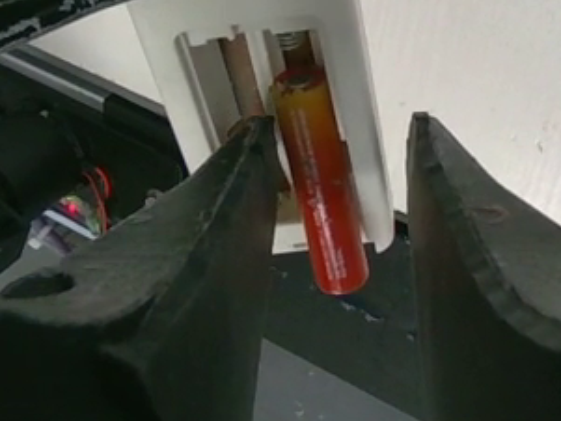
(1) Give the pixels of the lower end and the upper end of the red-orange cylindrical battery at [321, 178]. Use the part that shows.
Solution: [348, 293] and [295, 68]
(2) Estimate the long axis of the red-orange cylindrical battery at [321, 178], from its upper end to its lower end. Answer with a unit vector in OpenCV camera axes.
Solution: x=0.21, y=0.72, z=0.66
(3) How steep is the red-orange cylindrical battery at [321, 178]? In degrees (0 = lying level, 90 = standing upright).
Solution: 8 degrees
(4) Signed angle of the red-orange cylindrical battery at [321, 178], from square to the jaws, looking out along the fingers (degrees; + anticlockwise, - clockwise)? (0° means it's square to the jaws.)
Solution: 9
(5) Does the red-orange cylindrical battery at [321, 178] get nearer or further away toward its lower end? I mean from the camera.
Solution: further away
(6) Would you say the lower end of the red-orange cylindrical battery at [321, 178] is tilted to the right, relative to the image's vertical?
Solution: yes
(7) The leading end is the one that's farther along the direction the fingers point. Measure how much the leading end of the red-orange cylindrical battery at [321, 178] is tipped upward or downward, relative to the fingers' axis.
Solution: up by 70 degrees
